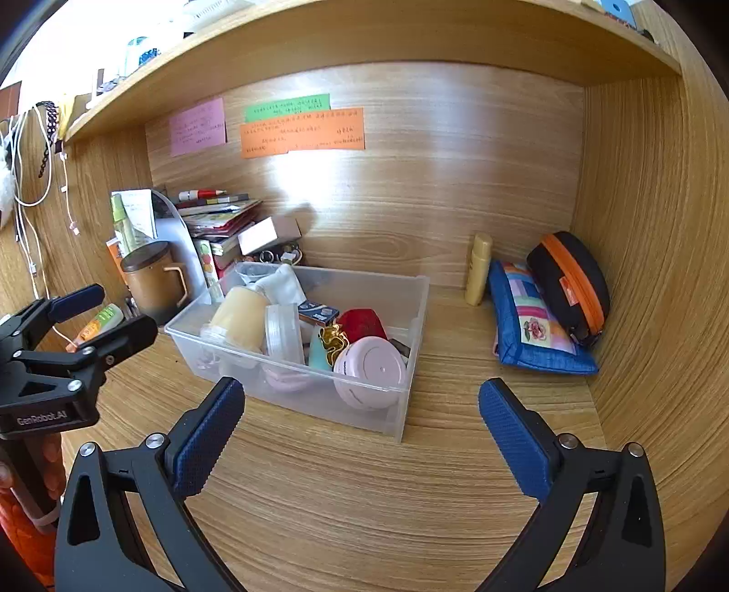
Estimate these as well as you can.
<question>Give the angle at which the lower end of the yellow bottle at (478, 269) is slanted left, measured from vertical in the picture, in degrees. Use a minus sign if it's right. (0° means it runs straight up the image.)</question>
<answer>9</answer>
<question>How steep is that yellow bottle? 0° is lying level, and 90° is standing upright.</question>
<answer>89 degrees</answer>
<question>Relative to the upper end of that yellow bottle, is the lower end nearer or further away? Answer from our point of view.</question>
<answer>Further away</answer>
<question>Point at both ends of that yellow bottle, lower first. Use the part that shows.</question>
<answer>(471, 305) and (483, 233)</answer>
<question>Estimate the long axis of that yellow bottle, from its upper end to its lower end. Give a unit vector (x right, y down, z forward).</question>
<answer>[0.04, 0.85, 0.53]</answer>
